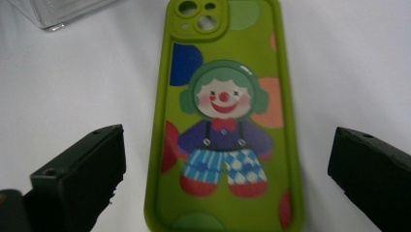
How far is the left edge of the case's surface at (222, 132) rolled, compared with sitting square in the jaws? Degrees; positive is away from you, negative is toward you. 4
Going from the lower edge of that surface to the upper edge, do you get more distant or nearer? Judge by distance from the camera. more distant
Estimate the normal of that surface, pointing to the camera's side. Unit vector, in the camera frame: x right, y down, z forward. [-0.05, -0.33, -0.94]
